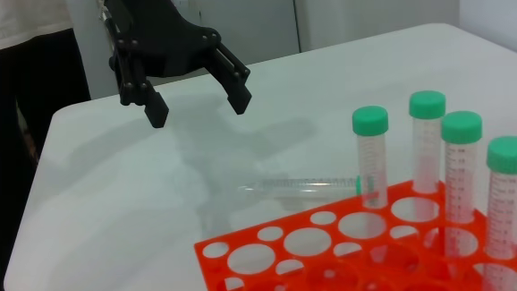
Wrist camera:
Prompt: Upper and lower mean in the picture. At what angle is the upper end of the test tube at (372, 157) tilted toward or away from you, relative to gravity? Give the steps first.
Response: Ends: upper (369, 106); lower (374, 209)
Axis, lower to upper (right, down, forward): (-0.15, -0.82, -0.55)
Up: (-0.12, -0.88, -0.47)
Result: 6 degrees toward

